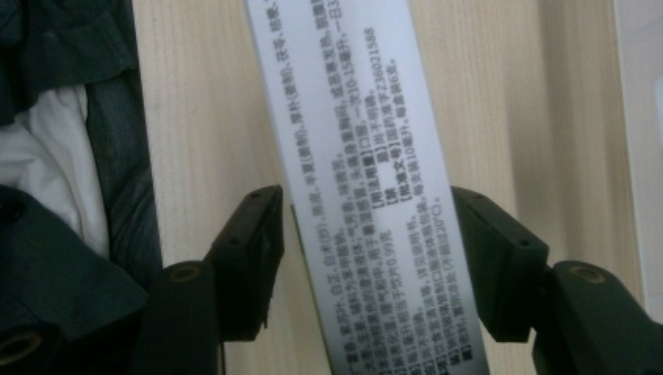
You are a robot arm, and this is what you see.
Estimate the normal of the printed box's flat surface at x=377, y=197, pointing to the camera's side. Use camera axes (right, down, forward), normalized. [0.06, 0.04, -1.00]
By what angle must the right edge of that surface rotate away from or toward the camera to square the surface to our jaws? Turn it 3° toward the camera
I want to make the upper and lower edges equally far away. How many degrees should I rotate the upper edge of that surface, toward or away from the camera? Turn it 4° away from the camera
